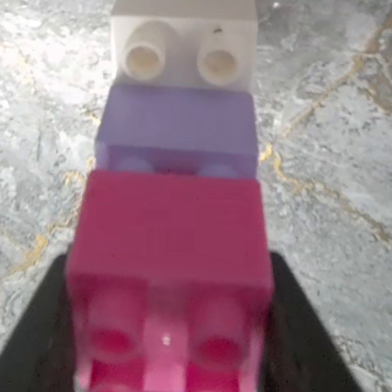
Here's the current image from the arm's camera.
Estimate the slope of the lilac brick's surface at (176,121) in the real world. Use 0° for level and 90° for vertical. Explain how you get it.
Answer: Normal (right, down, forward): [0.05, -0.60, -0.80]
Up: [-0.03, 0.68, -0.73]
Result: 80°
